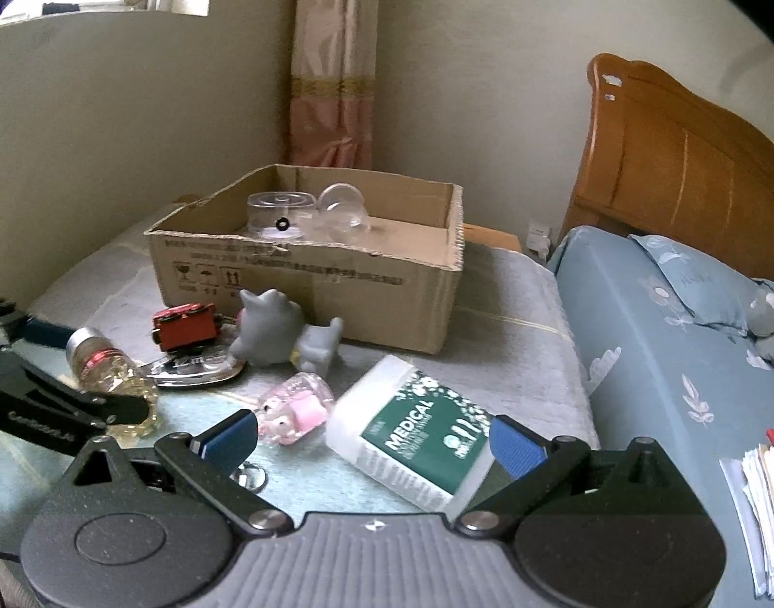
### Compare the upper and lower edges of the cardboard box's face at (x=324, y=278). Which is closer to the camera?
Upper

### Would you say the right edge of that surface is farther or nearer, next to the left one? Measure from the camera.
Nearer

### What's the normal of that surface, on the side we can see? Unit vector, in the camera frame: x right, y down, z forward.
(-0.15, 0.54, -0.83)

